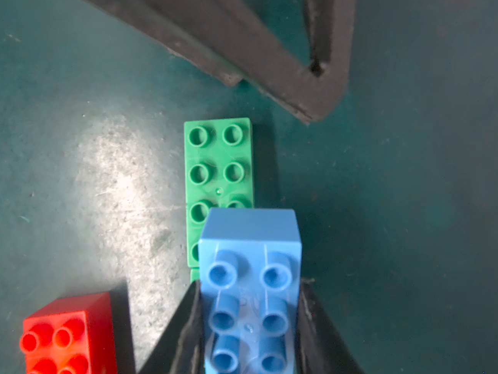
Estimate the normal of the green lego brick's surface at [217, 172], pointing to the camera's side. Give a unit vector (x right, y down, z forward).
[0.03, 0.02, -1.00]
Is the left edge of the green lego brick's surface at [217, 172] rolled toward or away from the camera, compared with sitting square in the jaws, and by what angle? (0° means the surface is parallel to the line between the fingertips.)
0°
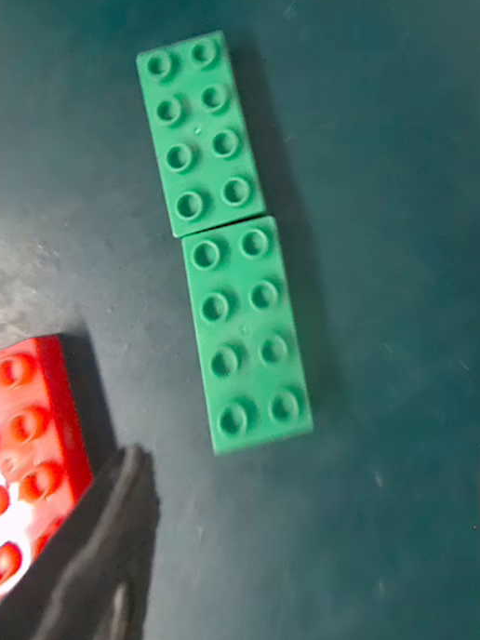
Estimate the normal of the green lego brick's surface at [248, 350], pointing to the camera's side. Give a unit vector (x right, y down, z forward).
[-0.07, -0.02, -1.00]
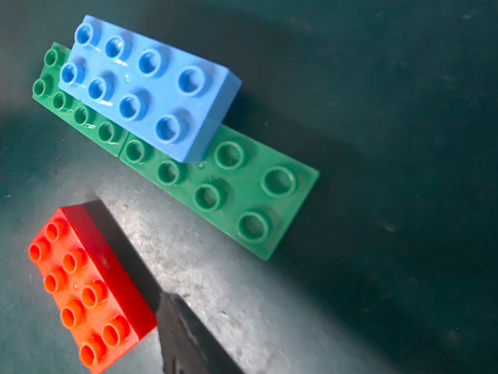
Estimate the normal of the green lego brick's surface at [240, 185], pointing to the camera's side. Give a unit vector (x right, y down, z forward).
[-0.07, 0.02, -1.00]
